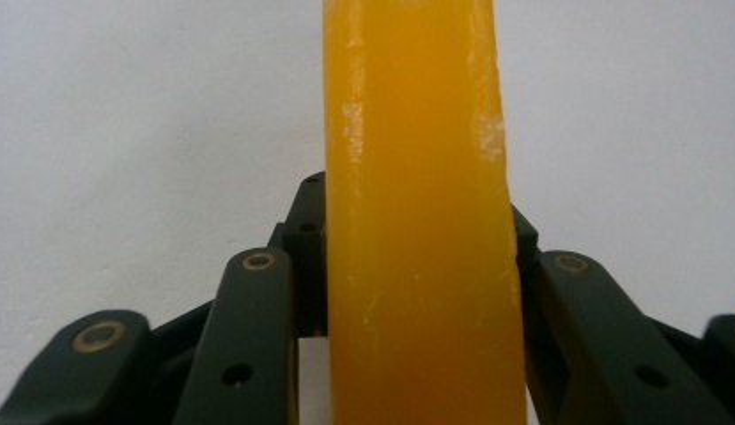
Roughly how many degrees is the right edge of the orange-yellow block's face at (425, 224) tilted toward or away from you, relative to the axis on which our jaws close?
Toward by 1 degree

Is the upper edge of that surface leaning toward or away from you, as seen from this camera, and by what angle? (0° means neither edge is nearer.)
Away by 3 degrees

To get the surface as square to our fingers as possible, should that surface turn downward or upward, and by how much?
Turn it down by 22 degrees

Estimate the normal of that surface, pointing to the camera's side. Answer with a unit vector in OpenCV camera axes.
[-0.02, -0.08, -1.00]

